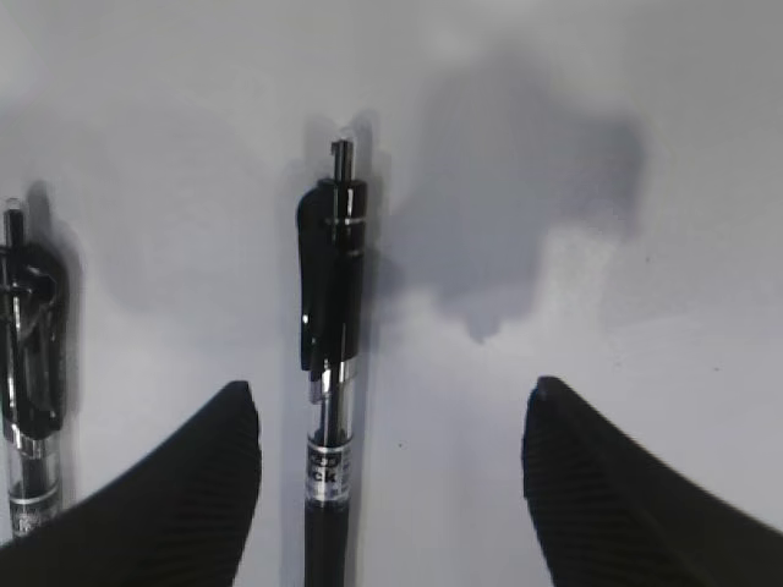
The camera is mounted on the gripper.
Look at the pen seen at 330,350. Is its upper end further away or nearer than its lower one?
Nearer.

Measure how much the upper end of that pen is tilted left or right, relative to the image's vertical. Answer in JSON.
{"direction": "right", "degrees": 1}

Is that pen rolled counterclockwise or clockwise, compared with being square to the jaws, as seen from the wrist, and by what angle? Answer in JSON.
{"direction": "clockwise", "degrees": 2}

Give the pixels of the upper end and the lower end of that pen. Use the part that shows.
332,139 and 327,586

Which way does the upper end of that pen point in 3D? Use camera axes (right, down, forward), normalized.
(0.04, -0.95, -0.31)

